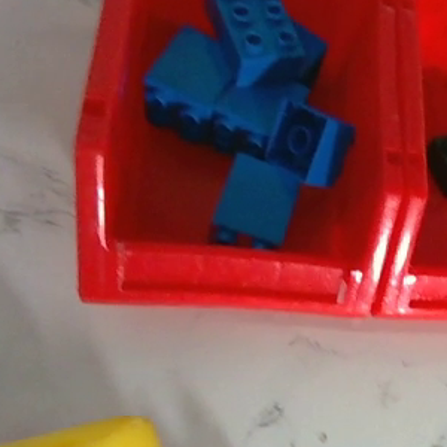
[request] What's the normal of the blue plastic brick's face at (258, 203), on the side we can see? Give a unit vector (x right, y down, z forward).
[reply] x=0.07, y=-0.38, z=-0.92
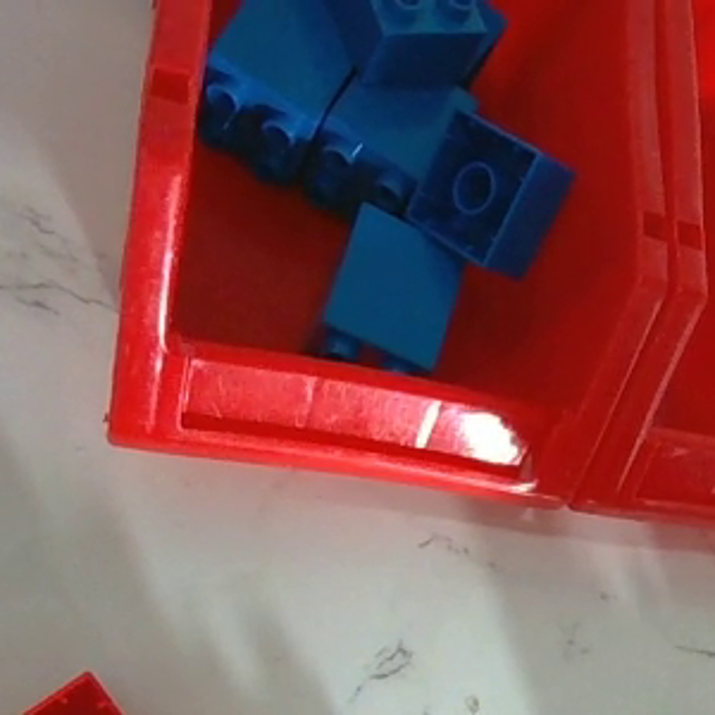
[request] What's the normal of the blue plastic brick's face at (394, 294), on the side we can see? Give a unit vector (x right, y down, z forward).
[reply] x=0.29, y=-0.38, z=-0.88
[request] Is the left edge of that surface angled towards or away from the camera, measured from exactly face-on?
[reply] Towards
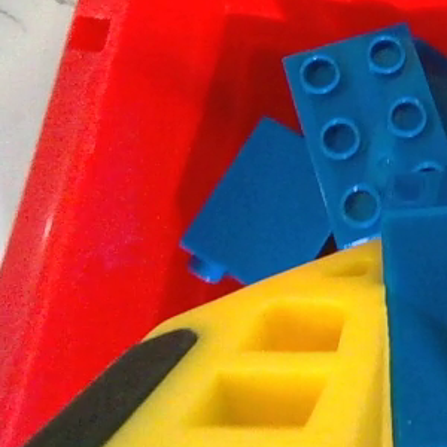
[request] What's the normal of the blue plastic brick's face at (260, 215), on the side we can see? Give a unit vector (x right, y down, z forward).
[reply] x=-0.29, y=0.00, z=-0.96
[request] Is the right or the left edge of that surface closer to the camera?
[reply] Right
